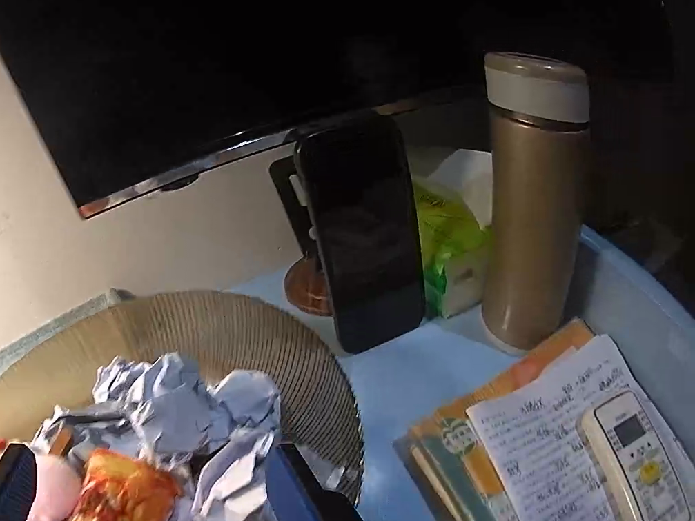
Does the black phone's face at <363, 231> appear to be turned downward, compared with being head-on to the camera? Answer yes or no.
Yes
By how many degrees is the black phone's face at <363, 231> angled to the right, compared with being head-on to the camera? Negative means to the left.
29
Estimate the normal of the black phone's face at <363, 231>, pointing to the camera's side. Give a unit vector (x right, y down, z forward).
(0.43, 0.35, -0.83)
